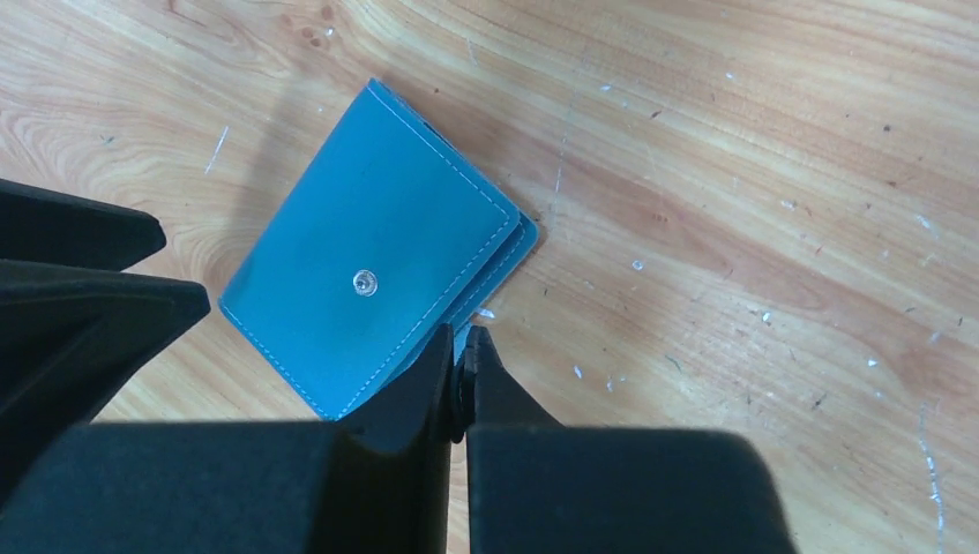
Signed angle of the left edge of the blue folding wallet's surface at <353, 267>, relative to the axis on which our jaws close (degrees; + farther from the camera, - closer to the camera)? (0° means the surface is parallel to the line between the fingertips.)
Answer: 19
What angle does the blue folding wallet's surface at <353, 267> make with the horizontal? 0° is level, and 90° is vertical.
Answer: 2°
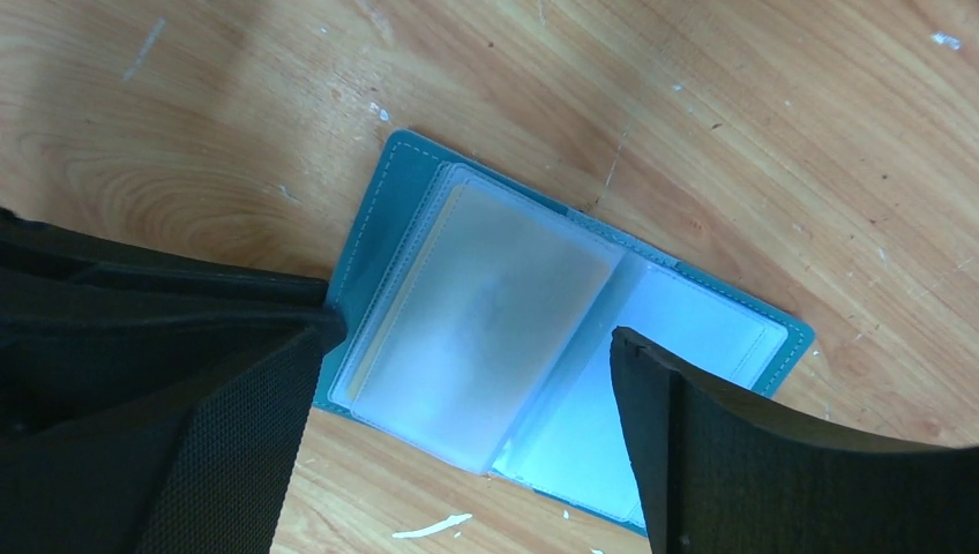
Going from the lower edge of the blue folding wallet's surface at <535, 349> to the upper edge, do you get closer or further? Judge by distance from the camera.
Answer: closer
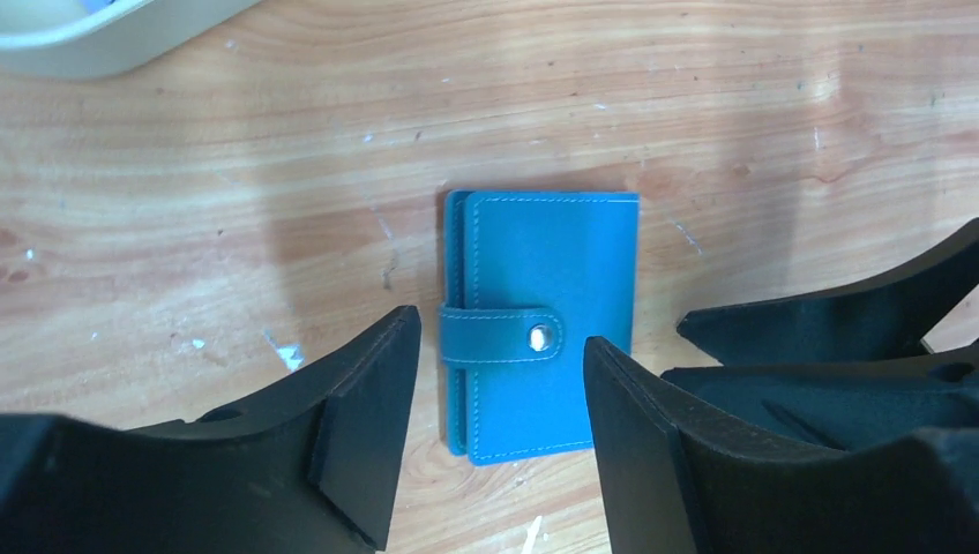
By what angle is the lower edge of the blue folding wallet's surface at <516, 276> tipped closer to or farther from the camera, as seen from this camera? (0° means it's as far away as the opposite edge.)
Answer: 6° farther from the camera
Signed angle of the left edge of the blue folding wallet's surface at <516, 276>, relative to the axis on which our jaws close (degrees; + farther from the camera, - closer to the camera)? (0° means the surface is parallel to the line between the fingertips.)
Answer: -20
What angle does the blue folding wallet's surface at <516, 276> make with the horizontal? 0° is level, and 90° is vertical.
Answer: 3°
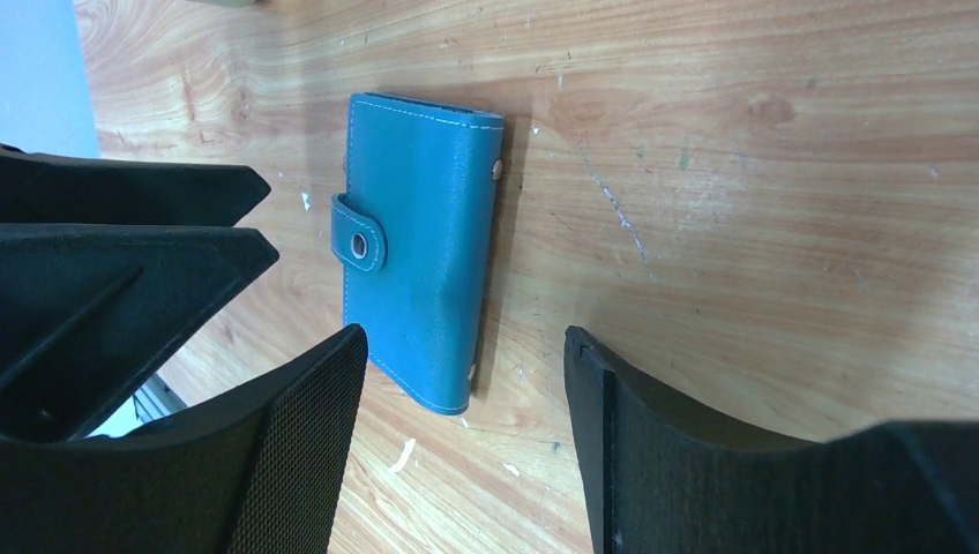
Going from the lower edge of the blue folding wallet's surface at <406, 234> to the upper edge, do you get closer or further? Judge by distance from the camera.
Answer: closer
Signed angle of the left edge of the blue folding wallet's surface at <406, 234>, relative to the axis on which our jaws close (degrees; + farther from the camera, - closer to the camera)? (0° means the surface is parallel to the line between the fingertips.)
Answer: 44
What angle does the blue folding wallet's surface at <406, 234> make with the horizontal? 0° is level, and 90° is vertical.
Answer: 1°
